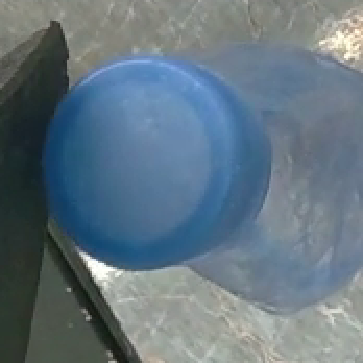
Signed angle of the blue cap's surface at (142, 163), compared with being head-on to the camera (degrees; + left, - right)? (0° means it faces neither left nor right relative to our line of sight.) 19
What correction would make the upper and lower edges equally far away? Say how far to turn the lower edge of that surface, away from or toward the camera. 0 degrees
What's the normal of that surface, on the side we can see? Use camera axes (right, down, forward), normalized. [-0.28, 0.02, -0.96]
